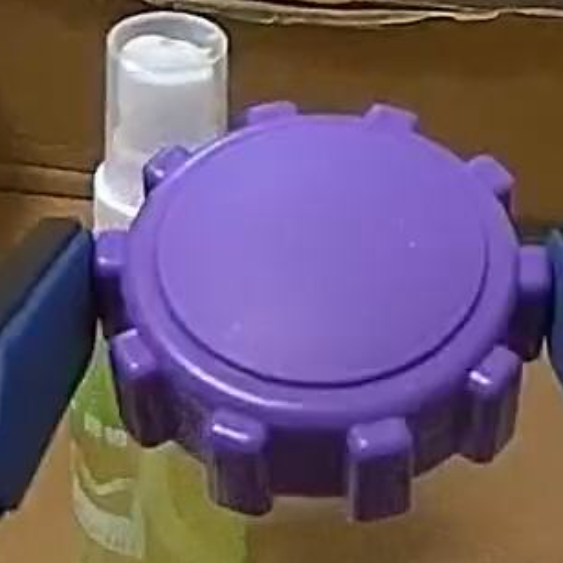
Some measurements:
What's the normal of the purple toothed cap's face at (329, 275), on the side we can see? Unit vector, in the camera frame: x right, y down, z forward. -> x=0.00, y=-0.57, z=-0.82
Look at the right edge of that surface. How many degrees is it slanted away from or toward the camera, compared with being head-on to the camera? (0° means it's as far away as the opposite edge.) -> away from the camera by 2 degrees
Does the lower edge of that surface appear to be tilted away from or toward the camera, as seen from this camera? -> toward the camera
